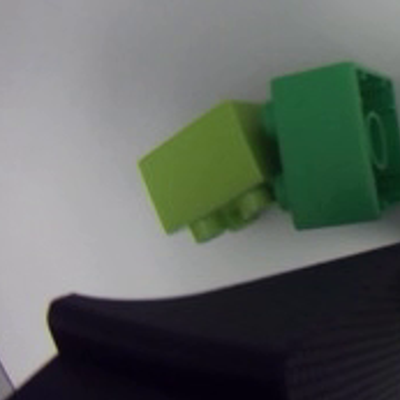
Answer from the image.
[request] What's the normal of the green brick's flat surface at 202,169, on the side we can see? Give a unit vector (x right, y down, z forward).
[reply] [-0.58, 0.13, -0.81]
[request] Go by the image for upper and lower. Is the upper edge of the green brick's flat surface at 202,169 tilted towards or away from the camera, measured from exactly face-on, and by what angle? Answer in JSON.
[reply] {"direction": "towards", "degrees": 5}
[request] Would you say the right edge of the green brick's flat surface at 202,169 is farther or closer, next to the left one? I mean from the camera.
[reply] closer
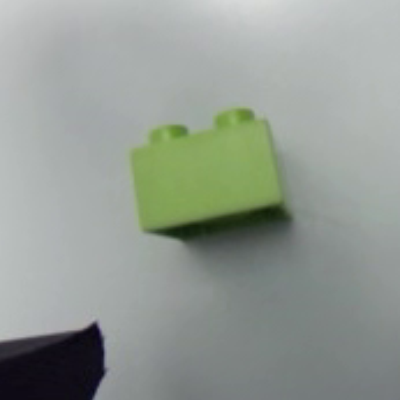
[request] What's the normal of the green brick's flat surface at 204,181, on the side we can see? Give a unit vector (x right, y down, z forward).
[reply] [-0.23, -0.11, -0.97]
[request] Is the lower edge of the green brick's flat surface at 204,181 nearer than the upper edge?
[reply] yes
